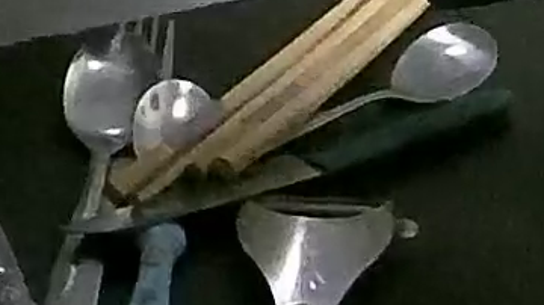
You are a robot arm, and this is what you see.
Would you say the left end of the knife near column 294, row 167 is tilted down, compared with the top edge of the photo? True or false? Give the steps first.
Ends: left column 73, row 235; right column 509, row 91
Result: True

